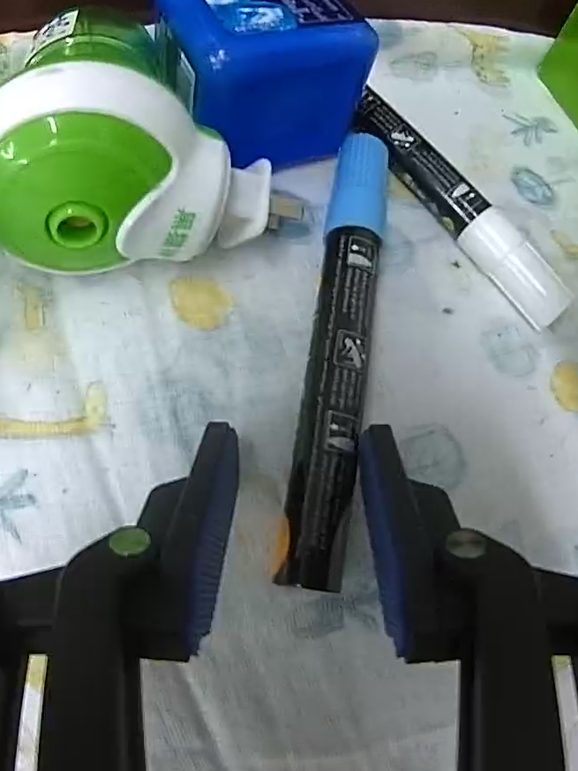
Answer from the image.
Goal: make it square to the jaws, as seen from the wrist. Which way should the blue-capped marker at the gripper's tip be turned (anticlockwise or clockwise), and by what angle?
turn it anticlockwise by 10 degrees
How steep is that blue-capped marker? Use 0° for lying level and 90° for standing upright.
4 degrees
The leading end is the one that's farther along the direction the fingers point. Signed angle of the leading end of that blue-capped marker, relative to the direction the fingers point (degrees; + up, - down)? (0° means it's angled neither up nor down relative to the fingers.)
49
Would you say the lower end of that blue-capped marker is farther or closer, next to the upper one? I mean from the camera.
closer
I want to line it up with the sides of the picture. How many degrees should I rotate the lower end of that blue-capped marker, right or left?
turn it right by 7 degrees
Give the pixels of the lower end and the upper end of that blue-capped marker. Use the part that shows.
<308, 590> and <364, 132>
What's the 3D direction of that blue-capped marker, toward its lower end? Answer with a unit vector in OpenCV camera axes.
(-0.15, 0.95, -0.29)
